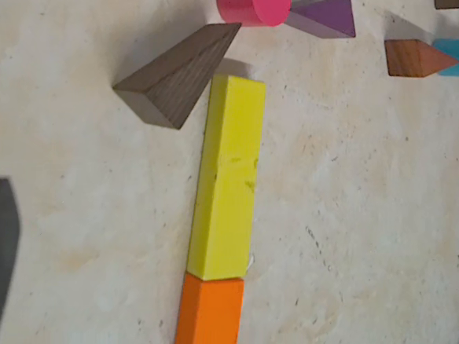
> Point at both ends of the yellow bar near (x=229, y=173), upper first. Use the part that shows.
(x=239, y=77) and (x=219, y=283)
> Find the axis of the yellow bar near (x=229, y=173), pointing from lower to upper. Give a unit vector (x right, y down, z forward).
[0.12, -0.99, -0.11]
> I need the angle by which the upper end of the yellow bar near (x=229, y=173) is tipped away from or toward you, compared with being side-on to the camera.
6 degrees toward.
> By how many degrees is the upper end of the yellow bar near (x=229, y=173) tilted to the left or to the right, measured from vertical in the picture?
6 degrees right.
